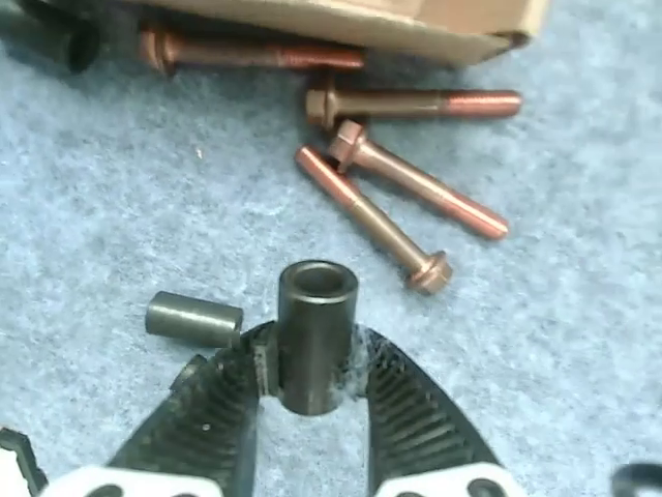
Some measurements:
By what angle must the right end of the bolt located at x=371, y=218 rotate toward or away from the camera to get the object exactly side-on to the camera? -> Turn it 7 degrees toward the camera
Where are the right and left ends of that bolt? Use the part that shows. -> x=443, y=287 and x=299, y=149
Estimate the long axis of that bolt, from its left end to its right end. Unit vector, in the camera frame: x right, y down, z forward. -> [0.73, 0.68, 0.10]
